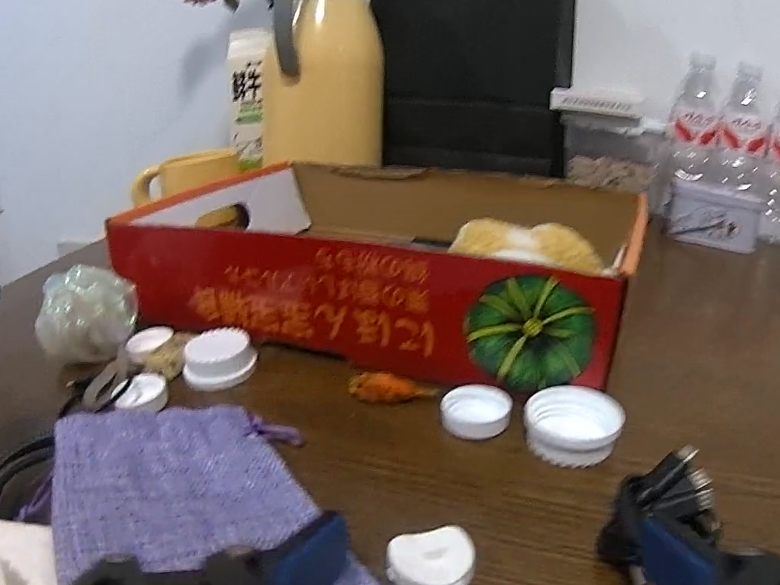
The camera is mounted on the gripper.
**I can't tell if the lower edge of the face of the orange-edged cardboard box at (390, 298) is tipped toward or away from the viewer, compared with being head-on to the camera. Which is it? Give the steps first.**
Normal (right, down, forward): (-0.43, 0.37, -0.82)
Result: Away from the viewer

